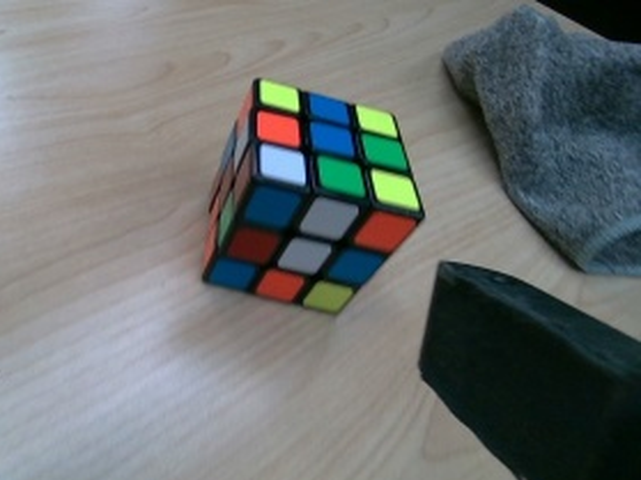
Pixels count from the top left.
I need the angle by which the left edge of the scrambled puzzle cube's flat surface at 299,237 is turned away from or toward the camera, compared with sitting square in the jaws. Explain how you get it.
Normal (right, down, forward): [0.06, 0.73, -0.68]
Line between the fingertips: [0.95, 0.02, 0.32]
Result: 8° away from the camera
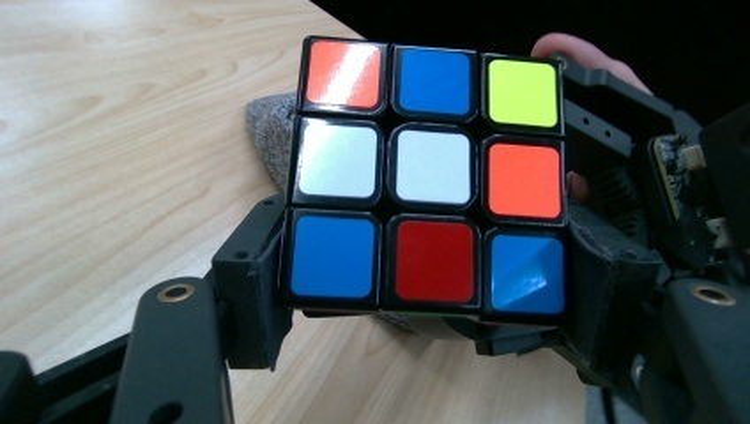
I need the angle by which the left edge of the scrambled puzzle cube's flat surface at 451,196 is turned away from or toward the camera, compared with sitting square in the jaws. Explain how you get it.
Normal (right, down, forward): [0.01, -0.10, -0.99]
Line between the fingertips: [1.00, 0.01, 0.00]
Result: 1° toward the camera
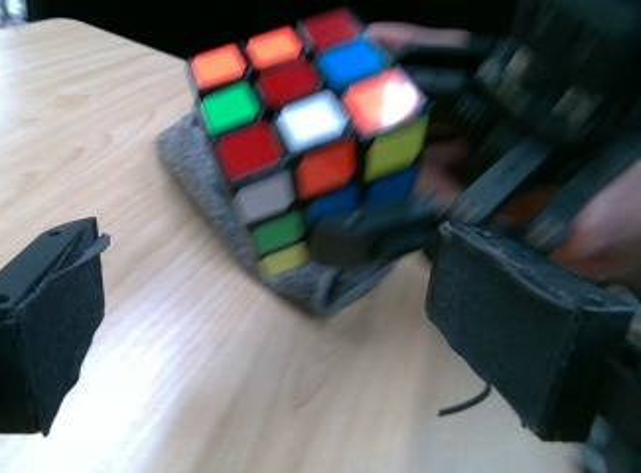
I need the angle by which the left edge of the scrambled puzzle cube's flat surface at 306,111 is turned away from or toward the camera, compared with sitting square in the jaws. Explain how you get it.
Normal (right, down, forward): [0.06, -0.46, -0.89]
Line between the fingertips: [0.97, 0.00, 0.22]
Result: 8° away from the camera
